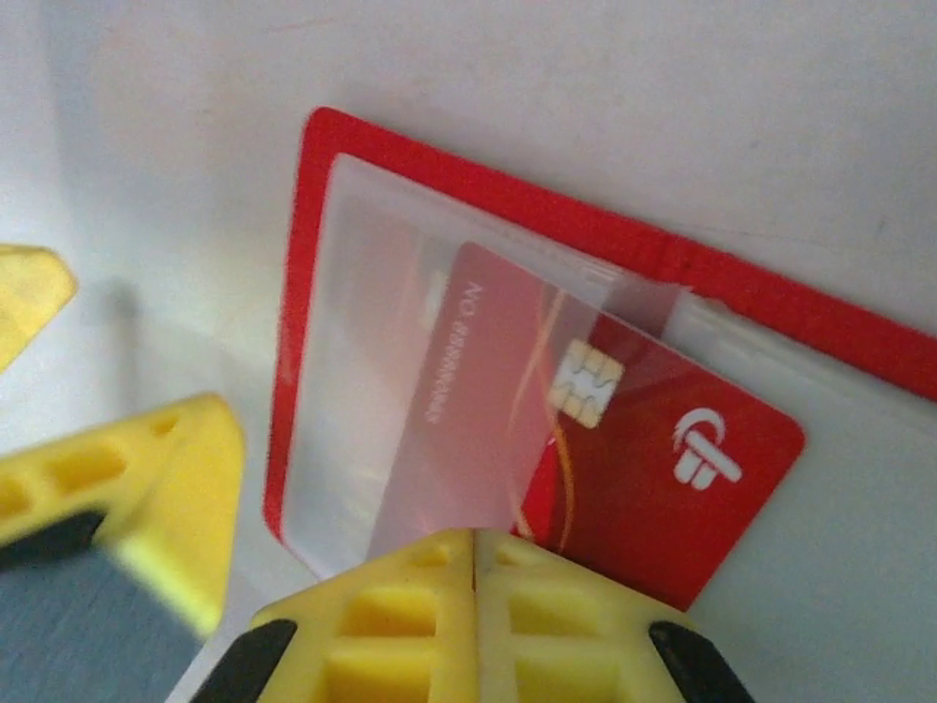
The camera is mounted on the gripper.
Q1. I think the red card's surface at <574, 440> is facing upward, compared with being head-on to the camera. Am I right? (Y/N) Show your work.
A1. Normal (right, down, forward): (-0.61, 0.19, -0.77)
Result: N

